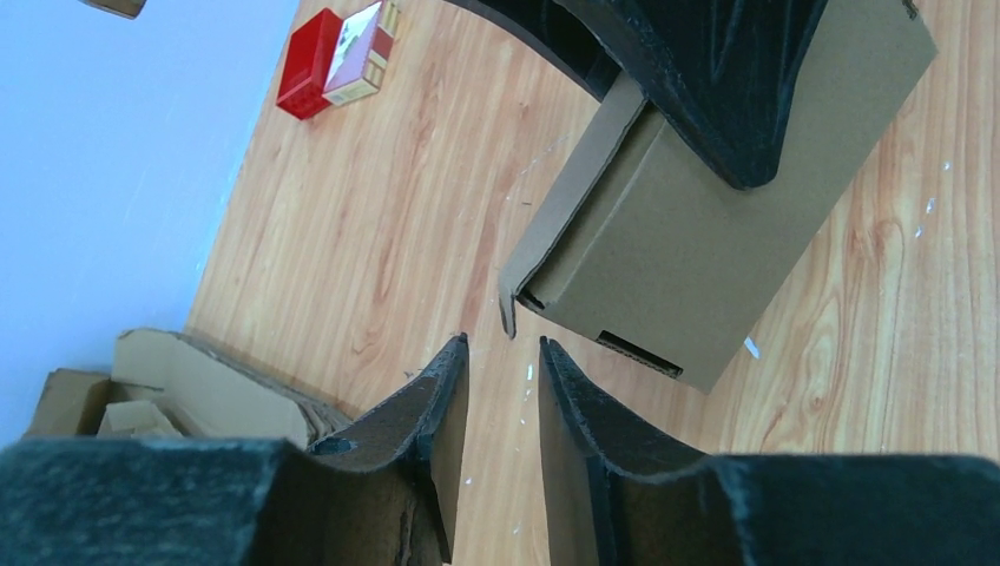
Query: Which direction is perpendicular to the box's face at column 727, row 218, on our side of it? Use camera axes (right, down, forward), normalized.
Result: [0.39, 0.37, -0.84]
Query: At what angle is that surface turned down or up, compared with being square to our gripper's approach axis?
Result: 27 degrees up.
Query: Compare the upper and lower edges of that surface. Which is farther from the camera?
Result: The lower edge.
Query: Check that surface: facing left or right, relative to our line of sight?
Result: Right.
